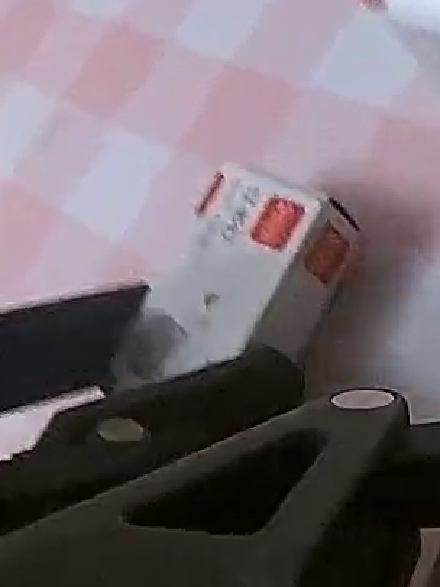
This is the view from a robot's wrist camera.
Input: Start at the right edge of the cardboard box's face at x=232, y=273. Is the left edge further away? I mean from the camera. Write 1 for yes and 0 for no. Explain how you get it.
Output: Normal (right, down, forward): [-0.55, -0.43, -0.72]
Result: 1
